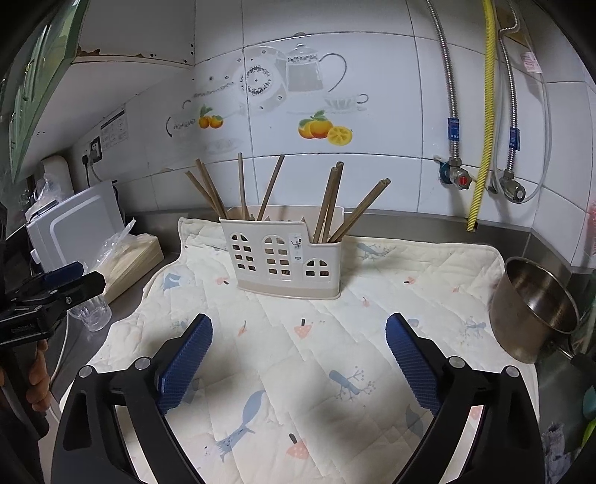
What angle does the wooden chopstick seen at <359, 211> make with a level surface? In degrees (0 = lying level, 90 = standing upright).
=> 52 degrees.
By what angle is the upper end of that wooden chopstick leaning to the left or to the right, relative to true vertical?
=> 32 degrees right.
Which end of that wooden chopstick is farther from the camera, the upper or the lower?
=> Lower.
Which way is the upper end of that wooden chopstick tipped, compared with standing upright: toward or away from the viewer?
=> Toward.
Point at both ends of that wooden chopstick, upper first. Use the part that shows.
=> <388, 178> and <330, 243>
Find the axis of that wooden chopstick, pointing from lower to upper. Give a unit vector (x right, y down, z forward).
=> (0.35, -0.52, -0.78)
